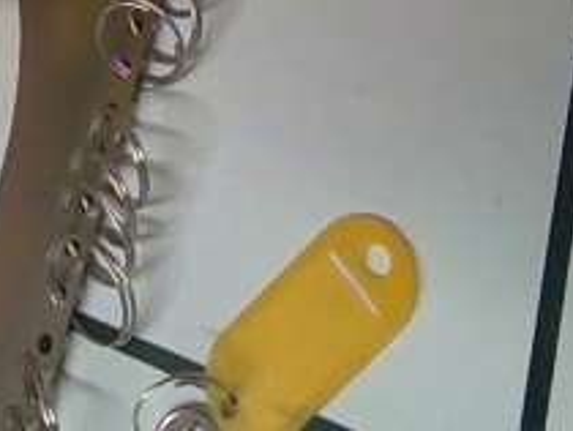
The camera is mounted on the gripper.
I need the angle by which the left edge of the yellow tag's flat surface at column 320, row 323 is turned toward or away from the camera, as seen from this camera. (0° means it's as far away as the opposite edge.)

26° away from the camera

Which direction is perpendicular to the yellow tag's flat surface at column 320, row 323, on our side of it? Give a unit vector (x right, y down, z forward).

(-0.46, -0.16, -0.87)

